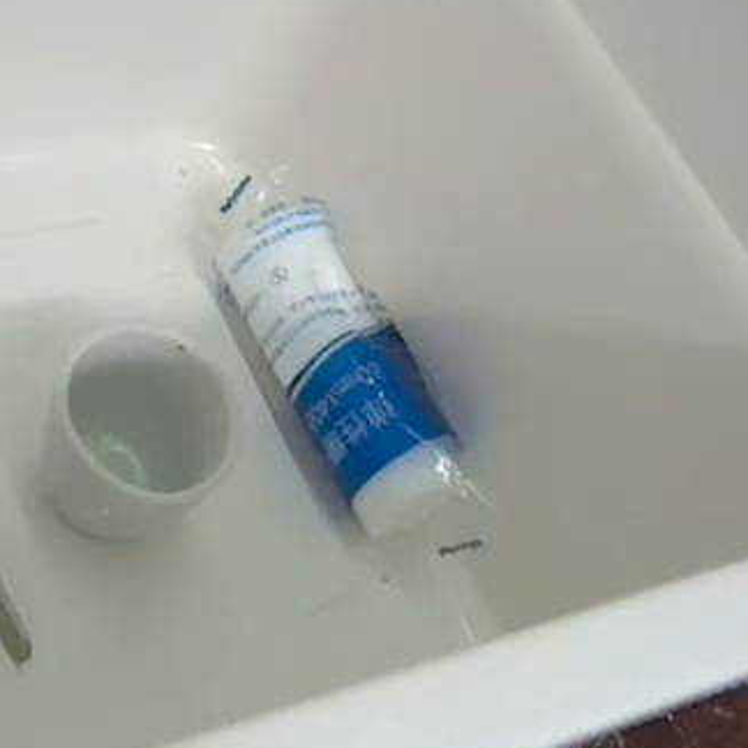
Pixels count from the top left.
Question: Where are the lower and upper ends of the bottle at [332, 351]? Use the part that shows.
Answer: [431, 526] and [237, 183]

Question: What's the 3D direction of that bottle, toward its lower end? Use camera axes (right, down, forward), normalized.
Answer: x=0.48, y=0.81, z=-0.34

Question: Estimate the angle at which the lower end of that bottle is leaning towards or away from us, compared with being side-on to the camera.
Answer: towards by 22 degrees

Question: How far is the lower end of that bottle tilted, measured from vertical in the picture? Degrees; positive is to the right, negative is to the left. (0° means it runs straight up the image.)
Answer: 30

